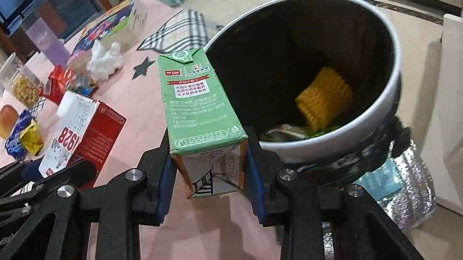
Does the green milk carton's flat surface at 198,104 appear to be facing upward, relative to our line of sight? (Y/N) Y
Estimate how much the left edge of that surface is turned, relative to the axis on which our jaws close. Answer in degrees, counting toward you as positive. -5
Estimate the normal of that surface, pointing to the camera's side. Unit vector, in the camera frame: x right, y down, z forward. [-0.01, -0.67, -0.74]
